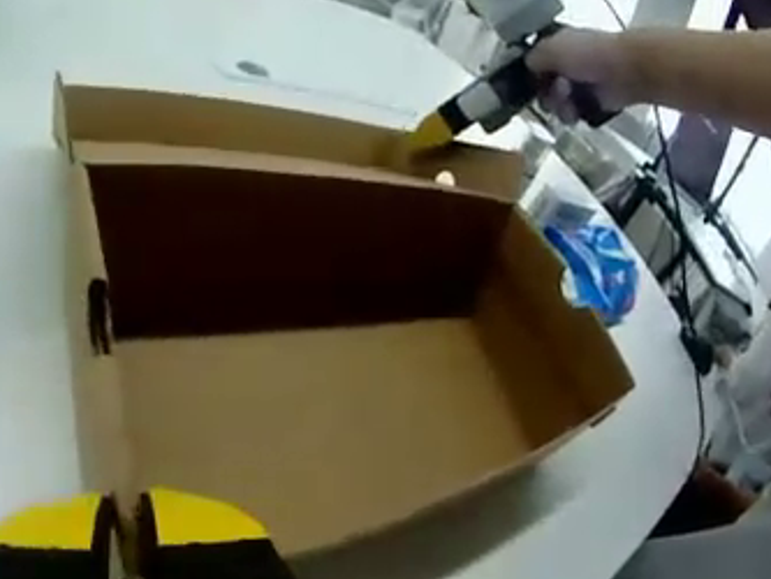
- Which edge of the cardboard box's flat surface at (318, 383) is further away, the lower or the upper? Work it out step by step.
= Normal (right, down, forward): [0.49, -0.64, -0.59]
Result: the upper edge
